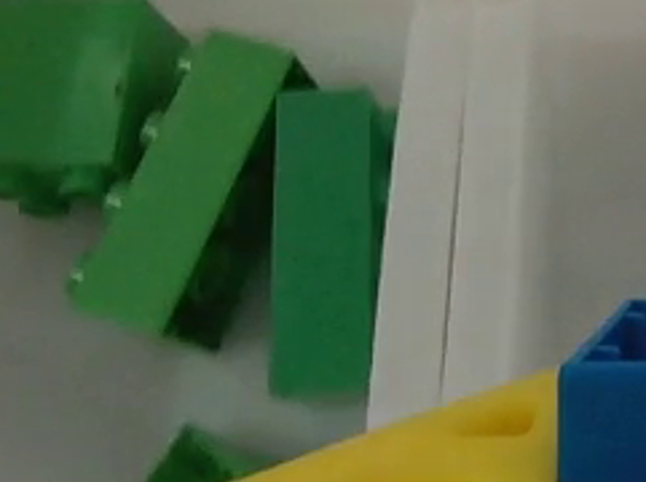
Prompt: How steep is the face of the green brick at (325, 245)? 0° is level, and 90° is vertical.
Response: 1 deg

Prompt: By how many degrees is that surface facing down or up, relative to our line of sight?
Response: 13 deg up

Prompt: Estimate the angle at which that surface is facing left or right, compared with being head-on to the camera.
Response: 17 deg left

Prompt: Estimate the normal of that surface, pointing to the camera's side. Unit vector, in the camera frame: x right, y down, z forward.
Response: [-0.28, -0.23, -0.93]

